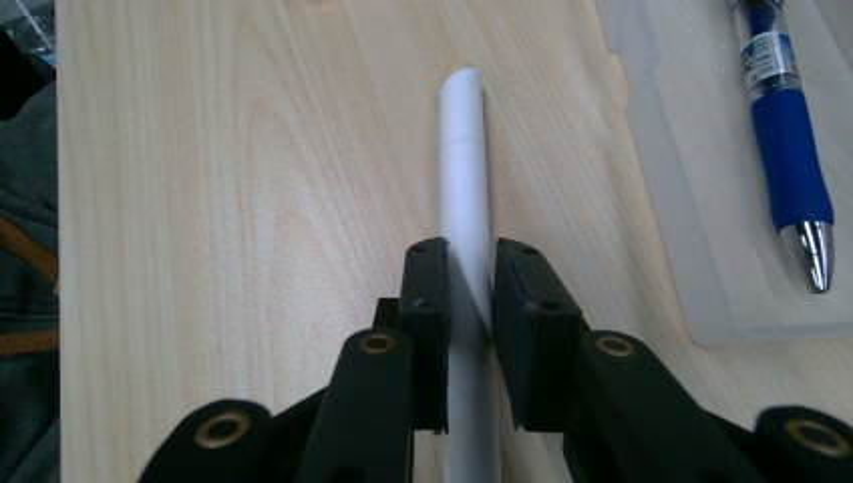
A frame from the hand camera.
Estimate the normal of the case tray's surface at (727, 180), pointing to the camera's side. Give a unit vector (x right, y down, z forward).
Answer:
x=-0.08, y=-0.35, z=-0.93
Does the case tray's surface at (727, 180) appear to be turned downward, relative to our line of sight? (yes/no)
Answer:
No.
